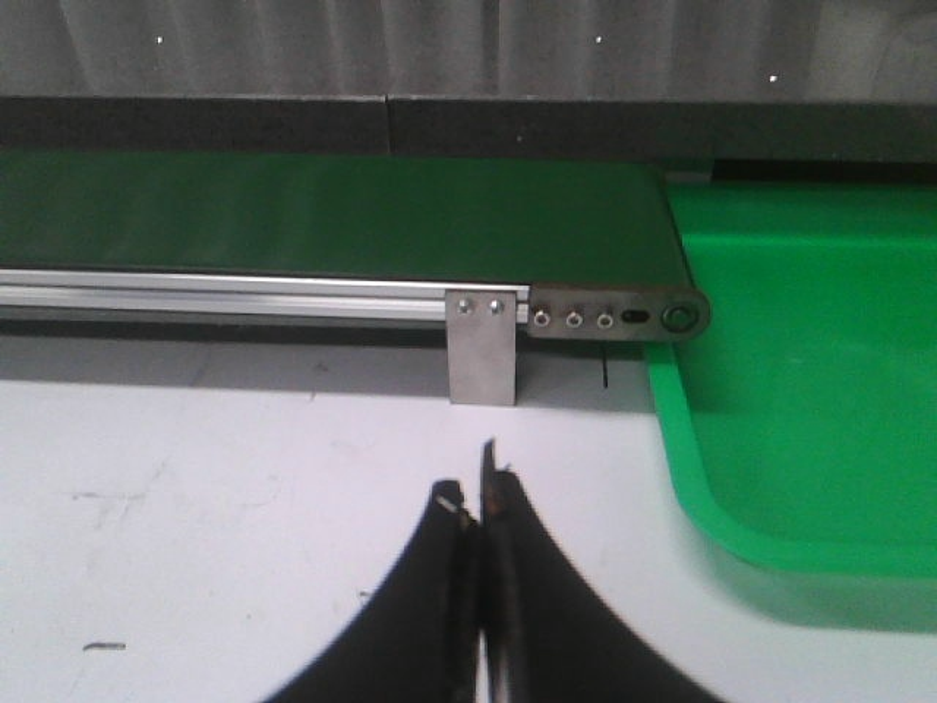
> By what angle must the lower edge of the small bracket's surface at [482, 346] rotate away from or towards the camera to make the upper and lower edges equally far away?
turn it towards the camera by 36°
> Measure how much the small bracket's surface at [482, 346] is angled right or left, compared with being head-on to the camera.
left by 5°
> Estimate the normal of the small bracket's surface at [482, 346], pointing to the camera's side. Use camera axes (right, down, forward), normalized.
x=-0.09, y=0.59, z=-0.80
